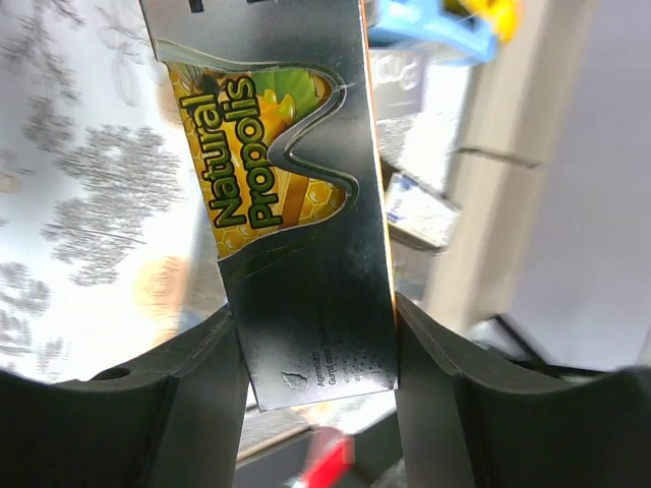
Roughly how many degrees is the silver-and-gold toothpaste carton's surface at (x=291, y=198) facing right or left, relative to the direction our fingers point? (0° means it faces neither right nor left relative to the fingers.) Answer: 4° right
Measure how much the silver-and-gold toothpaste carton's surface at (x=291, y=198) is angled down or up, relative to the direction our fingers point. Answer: 31° up
